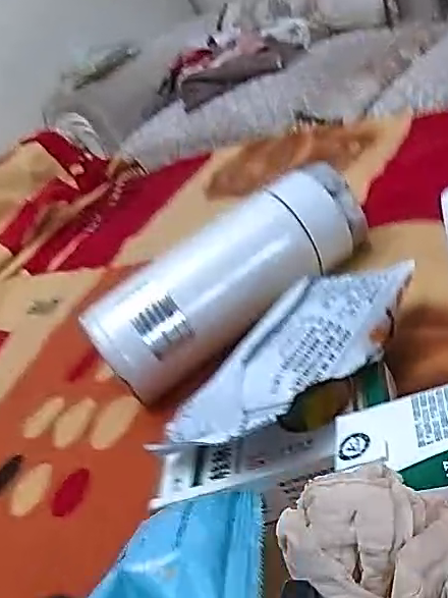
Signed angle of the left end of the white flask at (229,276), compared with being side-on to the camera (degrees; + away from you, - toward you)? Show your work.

Ends: left (112,371); right (351,188)
Axis, right to left (right, down, forward): x=-0.78, y=0.61, z=-0.16
Result: -11

